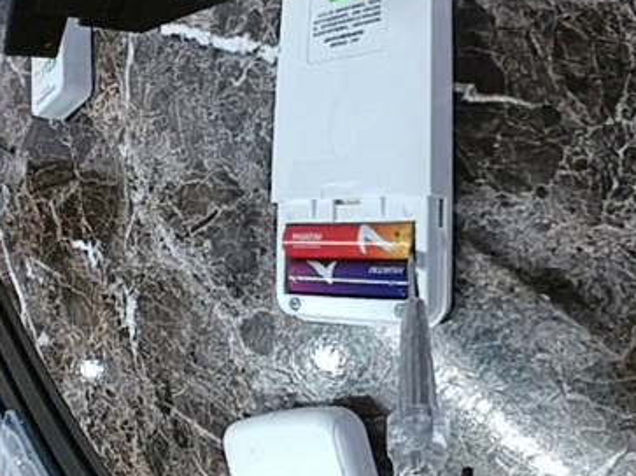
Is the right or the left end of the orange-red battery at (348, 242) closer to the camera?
Right.
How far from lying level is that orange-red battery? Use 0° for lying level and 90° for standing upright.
2°.
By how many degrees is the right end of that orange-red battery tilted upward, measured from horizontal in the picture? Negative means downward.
0
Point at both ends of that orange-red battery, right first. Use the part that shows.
(414, 242) and (282, 242)
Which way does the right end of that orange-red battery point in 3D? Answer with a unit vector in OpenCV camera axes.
(0.82, 0.00, -0.57)
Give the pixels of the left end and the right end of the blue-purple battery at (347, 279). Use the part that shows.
(287, 275) and (408, 283)
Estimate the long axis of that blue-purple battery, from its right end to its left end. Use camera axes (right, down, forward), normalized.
(-0.82, -0.03, 0.57)
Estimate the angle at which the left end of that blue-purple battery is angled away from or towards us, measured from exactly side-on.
Away by 32°.
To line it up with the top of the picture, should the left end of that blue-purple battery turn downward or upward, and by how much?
Turn it down by 4°.
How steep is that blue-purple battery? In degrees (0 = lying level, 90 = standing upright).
3°.
